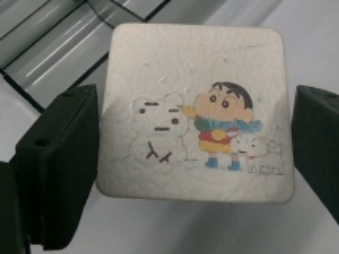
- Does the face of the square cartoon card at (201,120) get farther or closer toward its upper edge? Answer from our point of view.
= Farther
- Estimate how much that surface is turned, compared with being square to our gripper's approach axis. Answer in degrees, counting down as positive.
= -39
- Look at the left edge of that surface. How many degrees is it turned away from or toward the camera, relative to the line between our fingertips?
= Away by 1°
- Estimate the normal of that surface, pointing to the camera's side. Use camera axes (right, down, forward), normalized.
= x=-0.02, y=-0.31, z=-0.95
